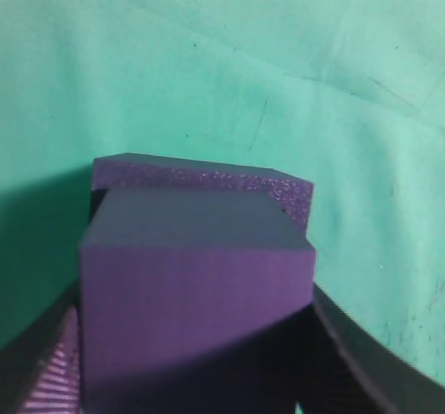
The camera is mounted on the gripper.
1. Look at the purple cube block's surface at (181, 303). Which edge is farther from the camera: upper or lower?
The lower edge
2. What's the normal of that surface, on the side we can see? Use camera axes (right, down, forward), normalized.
x=0.16, y=0.29, z=-0.95
